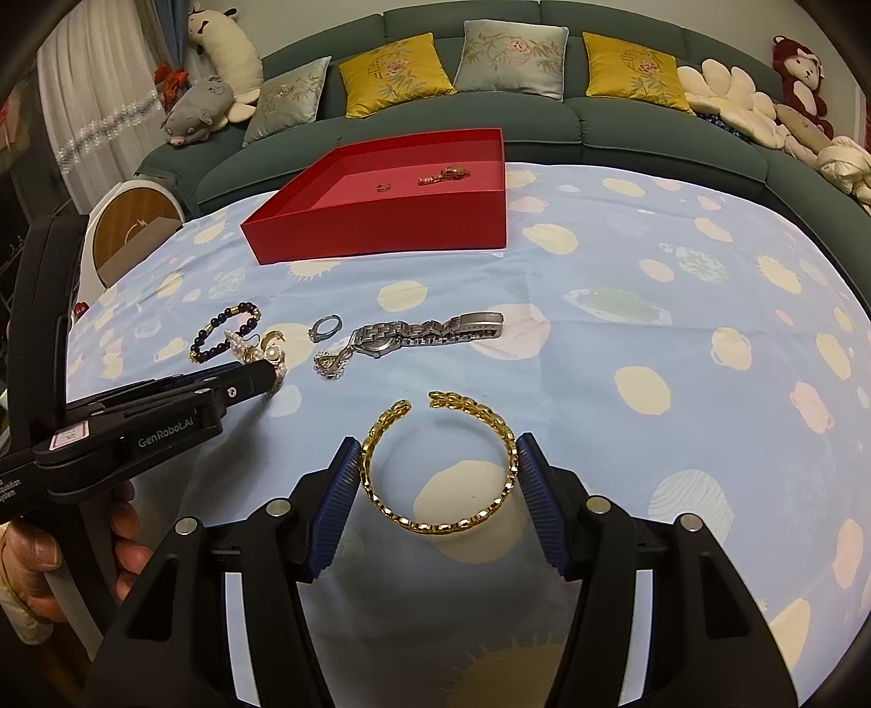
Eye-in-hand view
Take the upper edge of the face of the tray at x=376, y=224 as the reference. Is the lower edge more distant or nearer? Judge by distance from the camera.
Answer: More distant.
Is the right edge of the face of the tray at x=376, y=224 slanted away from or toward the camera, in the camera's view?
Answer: Toward.
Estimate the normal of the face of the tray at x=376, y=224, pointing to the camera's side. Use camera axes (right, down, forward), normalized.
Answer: x=-0.16, y=0.77, z=-0.62
